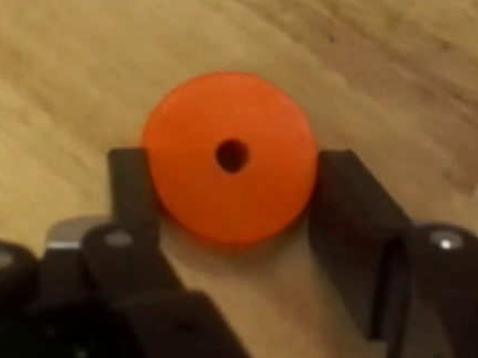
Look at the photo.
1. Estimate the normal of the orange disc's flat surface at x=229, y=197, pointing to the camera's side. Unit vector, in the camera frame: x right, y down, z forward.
(0.14, -0.08, -0.99)
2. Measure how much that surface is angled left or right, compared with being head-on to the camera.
Right by 8 degrees
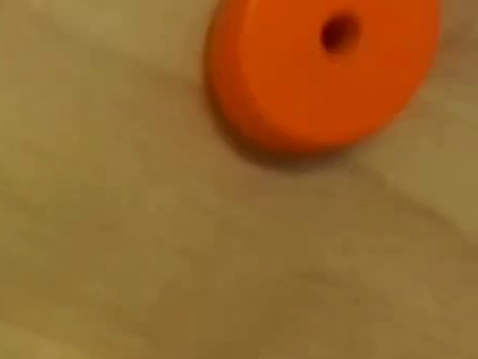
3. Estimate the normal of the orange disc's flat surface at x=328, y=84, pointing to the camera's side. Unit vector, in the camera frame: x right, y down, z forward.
(0.51, 0.00, -0.86)
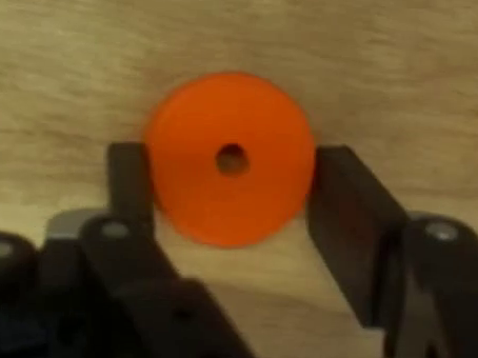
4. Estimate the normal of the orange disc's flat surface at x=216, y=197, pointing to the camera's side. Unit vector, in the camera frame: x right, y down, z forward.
(0.20, 0.11, -0.97)
